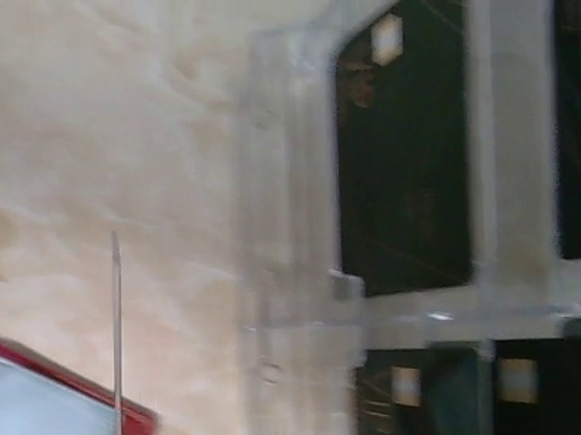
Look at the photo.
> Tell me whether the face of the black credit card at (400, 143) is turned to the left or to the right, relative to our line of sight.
Left
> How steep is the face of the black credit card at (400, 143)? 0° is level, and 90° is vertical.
66 deg
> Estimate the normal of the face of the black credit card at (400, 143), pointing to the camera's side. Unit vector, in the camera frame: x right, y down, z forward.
(-0.85, -0.05, -0.53)
